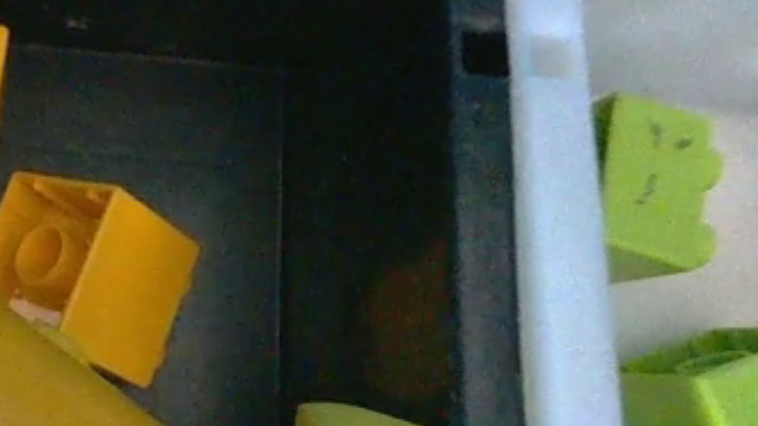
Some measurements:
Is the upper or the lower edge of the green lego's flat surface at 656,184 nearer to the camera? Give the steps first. Normal (right, down, forward): x=0.39, y=-0.18, z=-0.90
Result: Lower.
